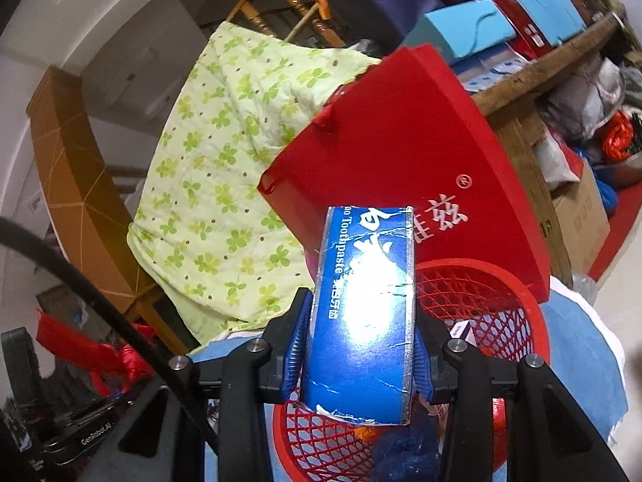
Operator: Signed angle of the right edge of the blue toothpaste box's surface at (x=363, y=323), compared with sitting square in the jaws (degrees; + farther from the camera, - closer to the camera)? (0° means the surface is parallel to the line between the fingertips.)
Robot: -7
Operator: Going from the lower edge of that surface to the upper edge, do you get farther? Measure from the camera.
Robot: yes
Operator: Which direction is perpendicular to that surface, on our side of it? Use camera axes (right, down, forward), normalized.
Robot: x=-0.21, y=-0.48, z=-0.85
